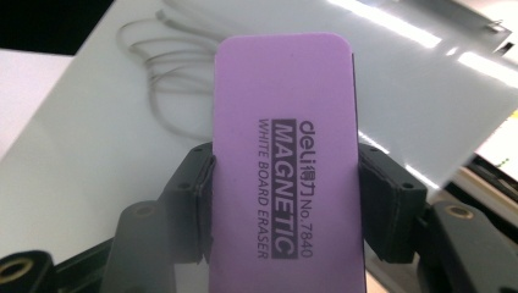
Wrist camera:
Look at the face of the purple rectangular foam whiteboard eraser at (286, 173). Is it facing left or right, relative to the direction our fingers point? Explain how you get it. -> Normal (right, down, forward): x=-0.12, y=-0.11, z=-0.99
Fingers: x=-0.01, y=-0.31, z=0.95
Result: Left
